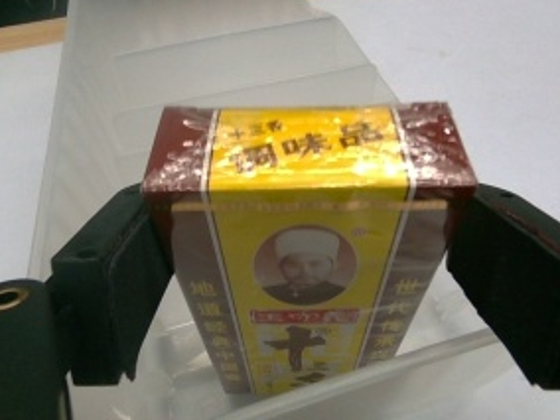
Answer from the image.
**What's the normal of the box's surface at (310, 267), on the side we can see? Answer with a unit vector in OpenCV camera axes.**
x=0.03, y=0.73, z=-0.69

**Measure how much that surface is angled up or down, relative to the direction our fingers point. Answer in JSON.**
{"direction": "down", "degrees": 26}

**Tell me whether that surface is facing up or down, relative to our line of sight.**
down

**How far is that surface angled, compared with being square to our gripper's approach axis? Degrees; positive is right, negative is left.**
1

